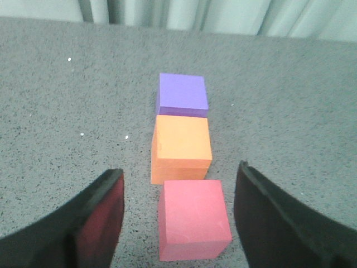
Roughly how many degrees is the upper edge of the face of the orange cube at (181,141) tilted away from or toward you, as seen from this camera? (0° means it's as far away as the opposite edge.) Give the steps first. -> Normal (right, down, forward): (0.13, -0.60, -0.79)
Result: Away by 36 degrees
